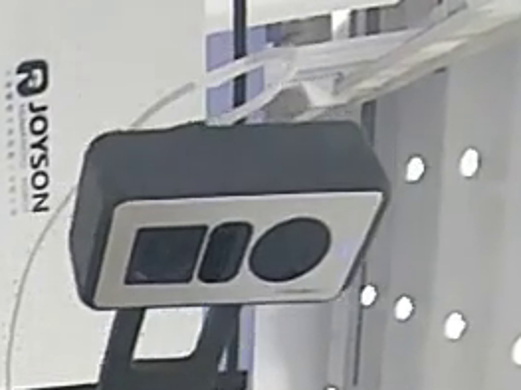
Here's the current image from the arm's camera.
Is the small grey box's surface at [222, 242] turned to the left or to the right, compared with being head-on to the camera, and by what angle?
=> right by 16°
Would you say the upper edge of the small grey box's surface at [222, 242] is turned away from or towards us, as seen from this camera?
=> towards
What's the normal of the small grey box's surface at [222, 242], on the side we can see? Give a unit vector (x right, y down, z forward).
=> x=0.26, y=0.49, z=-0.83
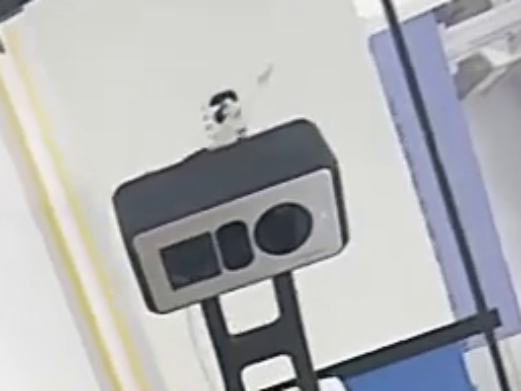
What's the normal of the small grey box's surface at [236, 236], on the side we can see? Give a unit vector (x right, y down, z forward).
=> x=0.21, y=0.43, z=-0.88
